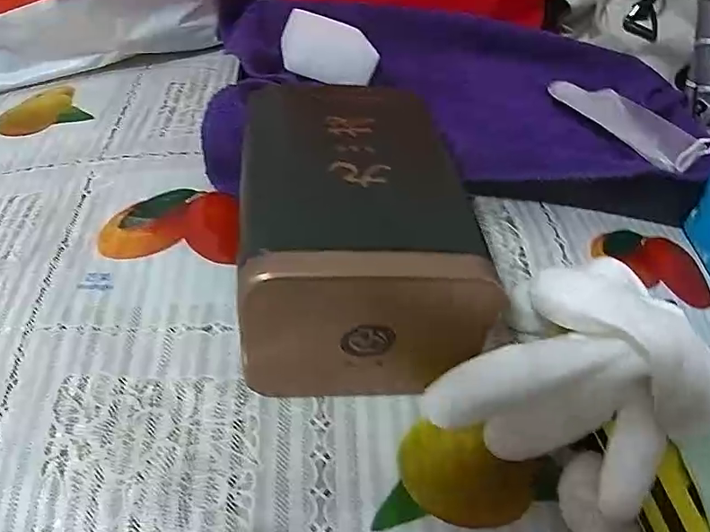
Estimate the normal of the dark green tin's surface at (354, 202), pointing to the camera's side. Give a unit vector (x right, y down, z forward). x=0.10, y=-0.69, z=-0.71
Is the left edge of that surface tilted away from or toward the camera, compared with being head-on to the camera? toward the camera
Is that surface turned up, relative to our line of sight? yes
